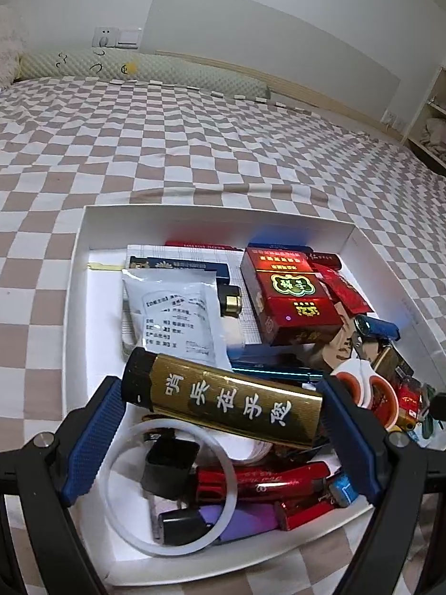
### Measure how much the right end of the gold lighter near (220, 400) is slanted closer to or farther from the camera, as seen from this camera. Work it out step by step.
Ends: right (319, 421); left (124, 371)
Axis, left to right (right, down, forward): (0.96, 0.20, -0.18)
Result: 7 degrees closer.

